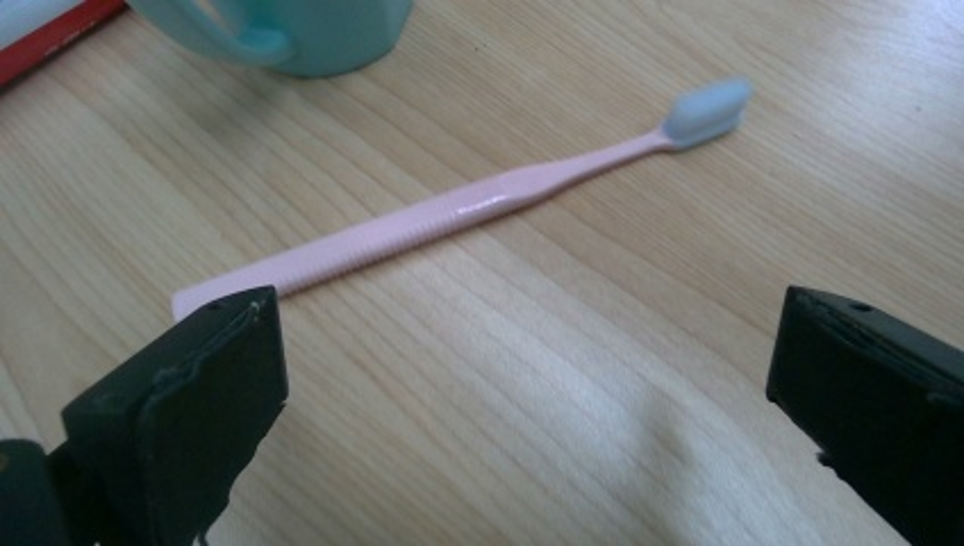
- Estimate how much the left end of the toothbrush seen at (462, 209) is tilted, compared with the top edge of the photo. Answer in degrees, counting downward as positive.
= 20
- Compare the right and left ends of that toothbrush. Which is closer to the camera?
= The left end.
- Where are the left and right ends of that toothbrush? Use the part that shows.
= (173, 312) and (755, 105)
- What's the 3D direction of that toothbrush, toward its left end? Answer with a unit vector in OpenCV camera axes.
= (-0.93, 0.35, -0.13)
